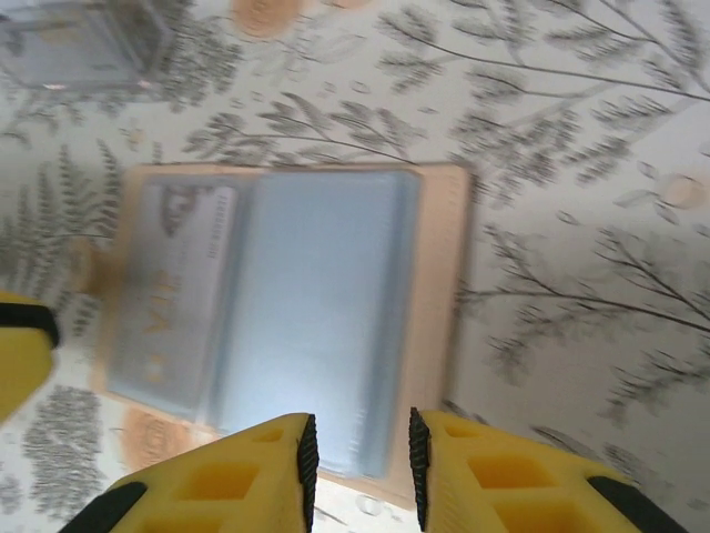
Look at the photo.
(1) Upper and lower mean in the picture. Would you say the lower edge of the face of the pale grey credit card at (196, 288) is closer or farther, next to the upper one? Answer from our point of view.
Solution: Closer
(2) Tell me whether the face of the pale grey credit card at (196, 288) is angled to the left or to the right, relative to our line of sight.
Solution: Left
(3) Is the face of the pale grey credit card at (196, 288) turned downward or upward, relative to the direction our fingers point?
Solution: Up
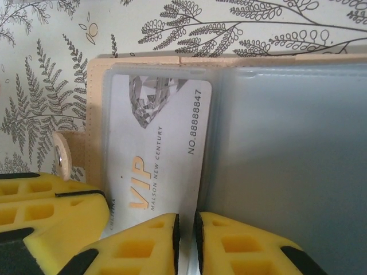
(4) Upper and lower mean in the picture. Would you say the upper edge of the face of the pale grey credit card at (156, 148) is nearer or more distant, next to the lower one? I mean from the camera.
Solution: Nearer
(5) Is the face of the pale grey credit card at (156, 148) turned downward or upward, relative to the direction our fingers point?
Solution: Up
